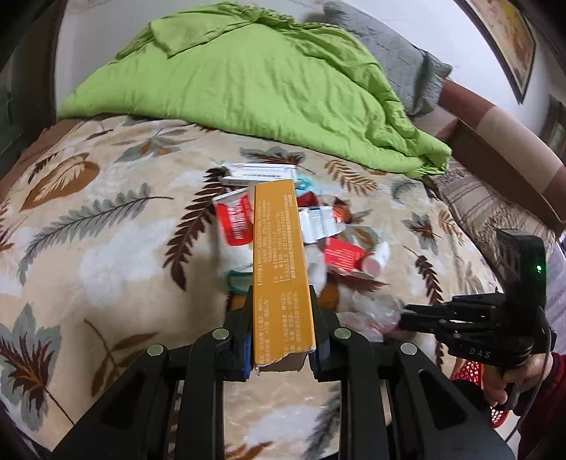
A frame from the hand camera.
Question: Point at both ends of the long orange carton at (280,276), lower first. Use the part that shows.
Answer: (288,370) and (274,180)

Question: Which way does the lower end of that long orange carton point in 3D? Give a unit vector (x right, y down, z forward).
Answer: (0.07, 0.71, -0.70)

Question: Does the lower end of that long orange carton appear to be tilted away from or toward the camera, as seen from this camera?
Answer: toward

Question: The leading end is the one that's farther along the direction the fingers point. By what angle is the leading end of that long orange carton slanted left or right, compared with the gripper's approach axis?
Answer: left by 4°

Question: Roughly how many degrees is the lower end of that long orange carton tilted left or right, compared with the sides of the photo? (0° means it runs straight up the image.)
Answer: right by 4°

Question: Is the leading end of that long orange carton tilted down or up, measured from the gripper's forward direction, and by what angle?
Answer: up by 32°

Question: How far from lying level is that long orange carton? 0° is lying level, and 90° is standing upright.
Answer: 0°

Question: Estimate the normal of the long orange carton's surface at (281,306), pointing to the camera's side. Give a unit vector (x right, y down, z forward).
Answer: (-0.11, -0.70, -0.70)

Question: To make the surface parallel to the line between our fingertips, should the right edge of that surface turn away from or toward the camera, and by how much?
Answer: turn it away from the camera by 8°

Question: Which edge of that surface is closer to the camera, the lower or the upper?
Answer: lower

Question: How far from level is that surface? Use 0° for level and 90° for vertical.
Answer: 24°

